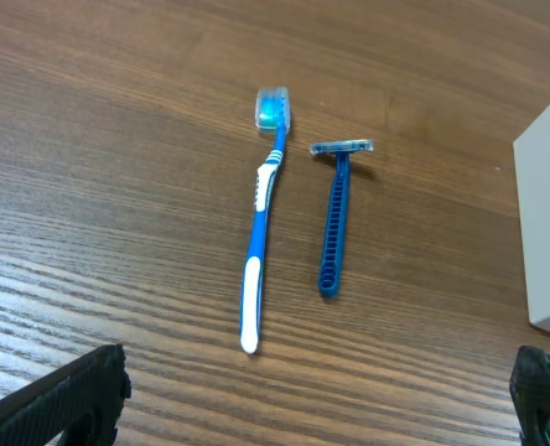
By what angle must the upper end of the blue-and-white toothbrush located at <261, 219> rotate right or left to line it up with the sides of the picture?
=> turn it 8 deg left
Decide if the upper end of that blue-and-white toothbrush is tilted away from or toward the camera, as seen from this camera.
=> away
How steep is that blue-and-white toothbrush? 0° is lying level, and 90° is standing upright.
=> 2 deg
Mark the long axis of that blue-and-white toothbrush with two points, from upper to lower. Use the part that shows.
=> <281, 86> and <241, 353>
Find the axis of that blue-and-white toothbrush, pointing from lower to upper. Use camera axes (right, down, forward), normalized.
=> [0.10, -0.83, 0.54]
